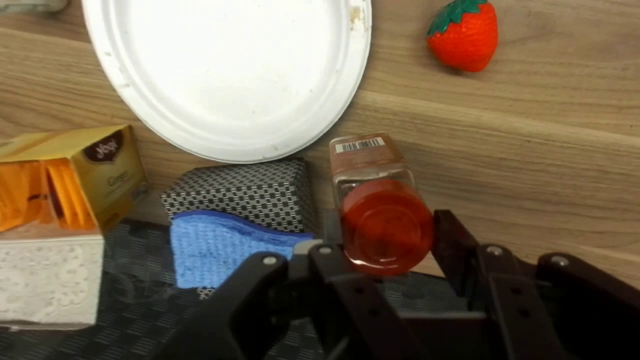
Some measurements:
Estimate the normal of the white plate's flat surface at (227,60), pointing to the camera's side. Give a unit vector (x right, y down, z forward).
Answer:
(-0.11, 0.41, -0.90)
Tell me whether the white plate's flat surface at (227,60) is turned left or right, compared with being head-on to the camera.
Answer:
Left
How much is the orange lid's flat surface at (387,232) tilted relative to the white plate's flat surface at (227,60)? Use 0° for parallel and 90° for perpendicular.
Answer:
16°
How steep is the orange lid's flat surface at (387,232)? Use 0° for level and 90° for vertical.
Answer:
17°
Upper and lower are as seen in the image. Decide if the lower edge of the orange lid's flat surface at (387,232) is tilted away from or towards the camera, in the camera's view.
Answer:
Away from the camera
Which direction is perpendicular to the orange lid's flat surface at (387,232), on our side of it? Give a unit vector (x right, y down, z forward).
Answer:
(-0.01, 0.17, -0.99)
